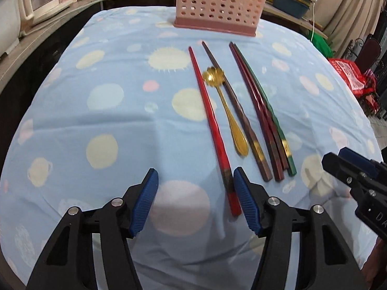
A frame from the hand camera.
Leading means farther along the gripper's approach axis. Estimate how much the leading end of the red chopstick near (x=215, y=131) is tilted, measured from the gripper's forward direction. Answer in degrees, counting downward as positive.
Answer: -42
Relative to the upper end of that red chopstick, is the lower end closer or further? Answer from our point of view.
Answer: Closer
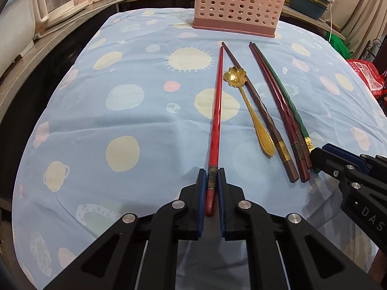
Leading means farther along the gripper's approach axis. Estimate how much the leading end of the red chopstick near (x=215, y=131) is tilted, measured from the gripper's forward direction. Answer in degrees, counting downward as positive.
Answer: -40
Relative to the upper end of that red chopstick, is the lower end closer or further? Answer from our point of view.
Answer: Closer
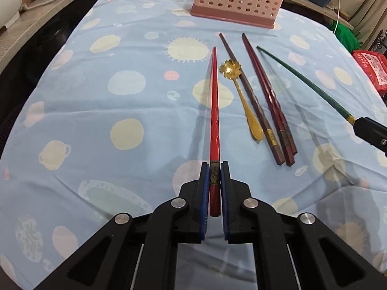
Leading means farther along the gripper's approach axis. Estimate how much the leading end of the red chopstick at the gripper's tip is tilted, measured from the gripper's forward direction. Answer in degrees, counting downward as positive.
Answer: -25
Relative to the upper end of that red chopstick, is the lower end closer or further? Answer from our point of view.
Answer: Closer
